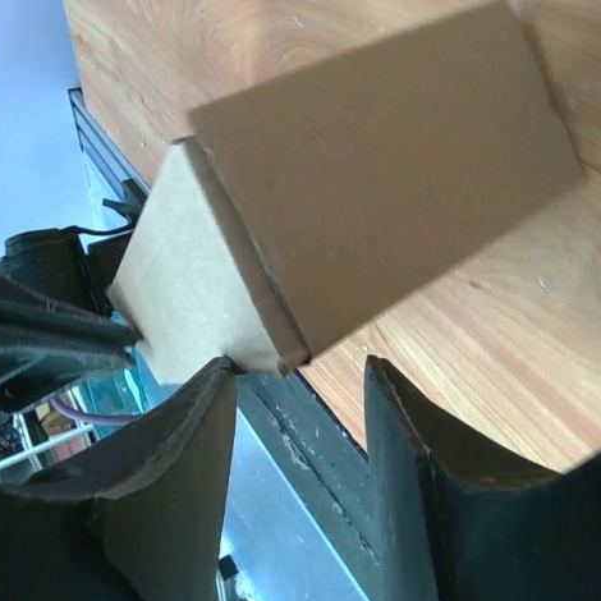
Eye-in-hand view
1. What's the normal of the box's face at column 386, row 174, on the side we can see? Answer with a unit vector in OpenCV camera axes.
x=0.28, y=-0.08, z=-0.96
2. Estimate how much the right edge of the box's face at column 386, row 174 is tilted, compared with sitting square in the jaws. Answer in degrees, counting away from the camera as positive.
17
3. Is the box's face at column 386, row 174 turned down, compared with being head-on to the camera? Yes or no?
no
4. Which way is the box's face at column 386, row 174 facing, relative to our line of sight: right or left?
right
